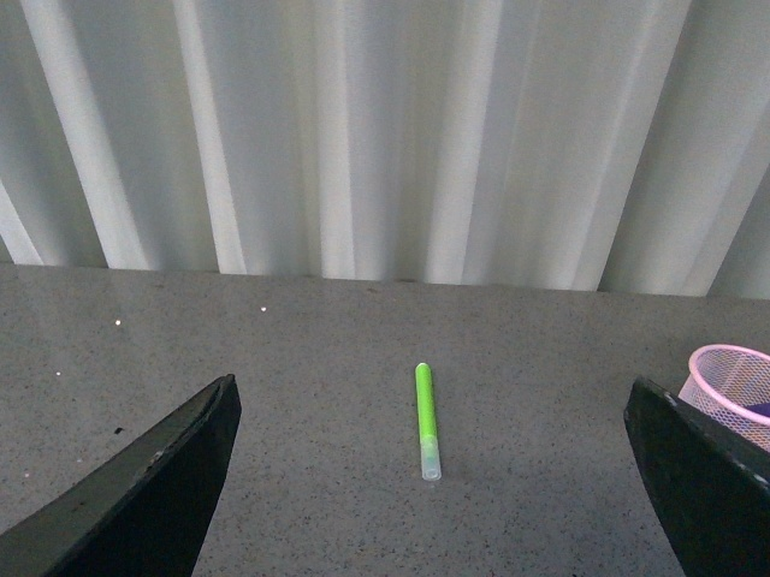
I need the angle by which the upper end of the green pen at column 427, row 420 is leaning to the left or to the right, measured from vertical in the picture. left by 5°
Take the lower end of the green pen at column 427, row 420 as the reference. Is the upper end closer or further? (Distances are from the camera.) further
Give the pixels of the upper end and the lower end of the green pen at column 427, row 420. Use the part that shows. column 422, row 363 and column 431, row 480
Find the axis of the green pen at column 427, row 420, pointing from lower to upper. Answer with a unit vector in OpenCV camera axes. [0.01, -0.53, 0.85]
